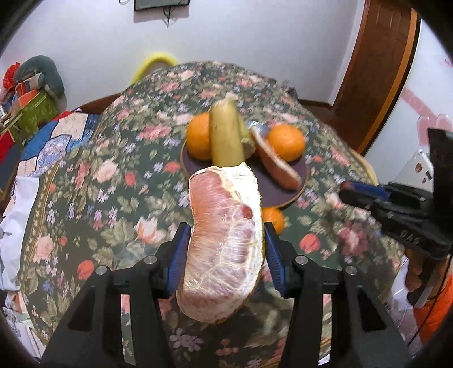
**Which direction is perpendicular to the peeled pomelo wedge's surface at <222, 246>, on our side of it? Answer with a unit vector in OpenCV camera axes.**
[-0.12, -0.58, -0.81]

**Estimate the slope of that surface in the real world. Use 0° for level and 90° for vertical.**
15°.

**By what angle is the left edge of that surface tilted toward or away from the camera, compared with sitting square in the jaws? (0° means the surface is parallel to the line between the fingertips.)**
Away from the camera by 8°.

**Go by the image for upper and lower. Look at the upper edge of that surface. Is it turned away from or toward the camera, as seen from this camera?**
Away from the camera.

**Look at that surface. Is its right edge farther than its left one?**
Nope.

